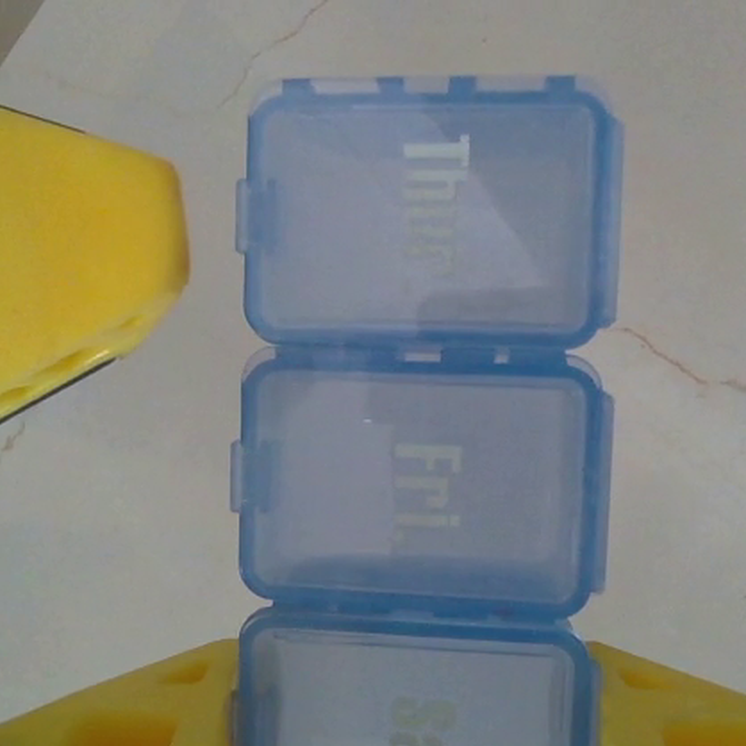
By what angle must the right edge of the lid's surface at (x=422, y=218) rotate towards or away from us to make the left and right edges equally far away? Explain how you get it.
Normal (right, down, forward): [-0.19, -0.01, -0.98]
Result: turn it away from us by 7°
